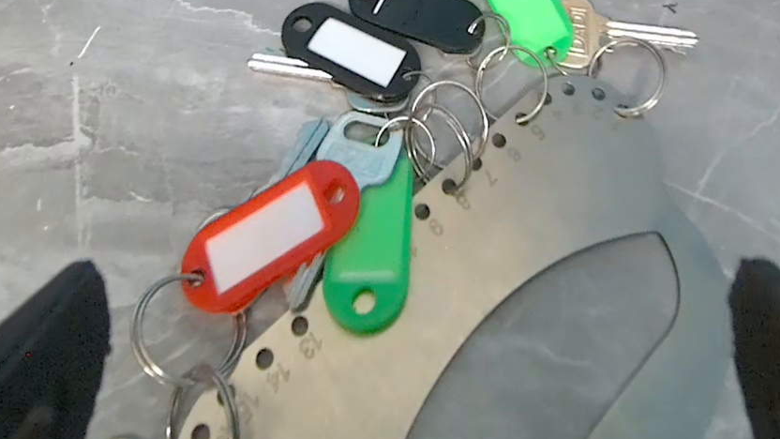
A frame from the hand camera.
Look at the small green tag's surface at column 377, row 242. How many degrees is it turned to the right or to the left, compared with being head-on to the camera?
3 deg to the left
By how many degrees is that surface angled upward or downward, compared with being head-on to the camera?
25 deg upward
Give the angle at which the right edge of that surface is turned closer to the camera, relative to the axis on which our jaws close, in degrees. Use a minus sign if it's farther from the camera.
0
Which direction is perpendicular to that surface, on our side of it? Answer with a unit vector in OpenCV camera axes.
[-0.04, -0.44, -0.90]
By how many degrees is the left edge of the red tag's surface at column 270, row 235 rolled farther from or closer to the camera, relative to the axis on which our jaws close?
6 deg farther from the camera
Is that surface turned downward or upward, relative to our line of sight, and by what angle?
19 deg upward
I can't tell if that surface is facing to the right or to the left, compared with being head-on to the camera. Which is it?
to the left
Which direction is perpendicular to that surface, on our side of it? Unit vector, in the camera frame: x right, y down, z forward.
[-0.14, -0.31, -0.94]
